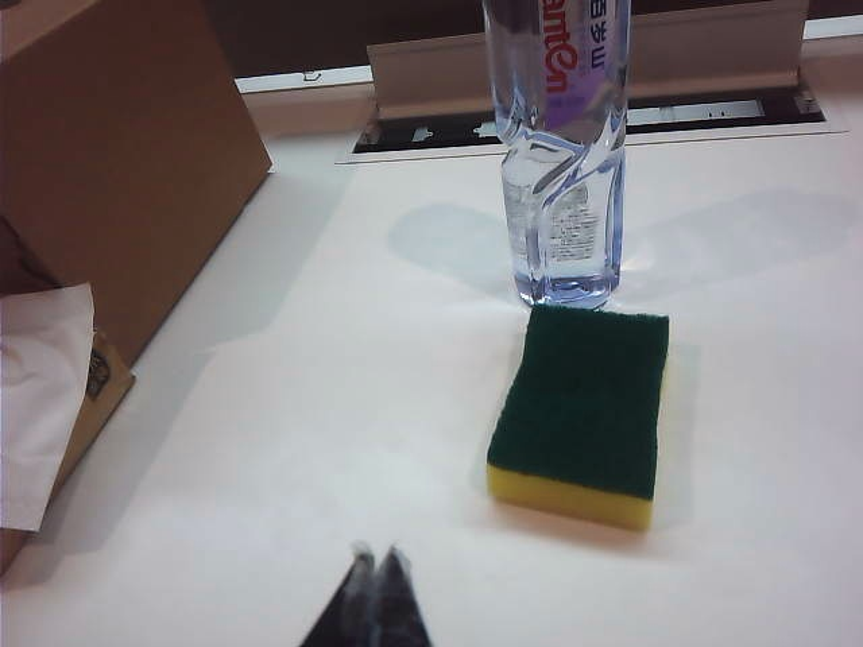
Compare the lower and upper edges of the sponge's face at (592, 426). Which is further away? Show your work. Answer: Normal (right, down, forward): x=-0.16, y=-0.69, z=-0.71
Result: Upper
